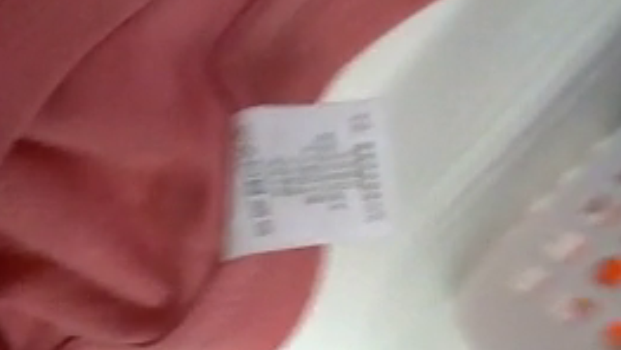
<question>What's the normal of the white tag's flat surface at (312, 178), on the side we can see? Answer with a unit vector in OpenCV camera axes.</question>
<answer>[0.51, -0.04, -0.86]</answer>
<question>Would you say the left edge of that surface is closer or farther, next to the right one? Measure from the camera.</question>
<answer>closer</answer>
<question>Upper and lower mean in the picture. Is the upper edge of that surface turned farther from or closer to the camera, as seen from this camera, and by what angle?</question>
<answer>3 deg farther from the camera</answer>
